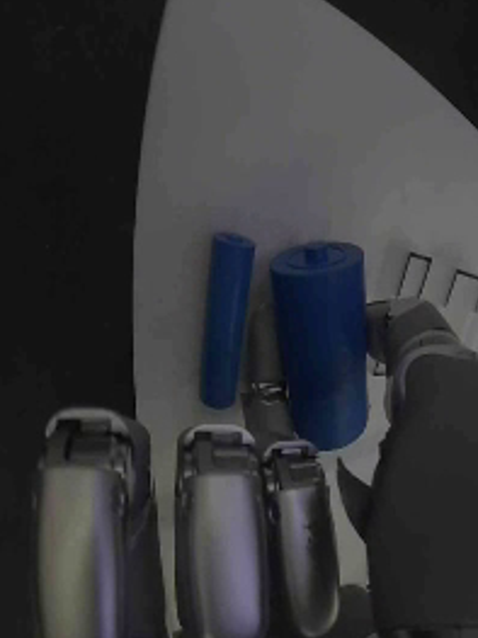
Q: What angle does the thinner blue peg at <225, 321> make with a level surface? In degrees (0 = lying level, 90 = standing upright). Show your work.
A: Ends: upper <235, 234>; lower <218, 409>
Axis, lower to upper (right, down, forward): (0.13, -0.93, -0.34)
Up: (0.37, 0.34, -0.86)
Result: 1 degree.
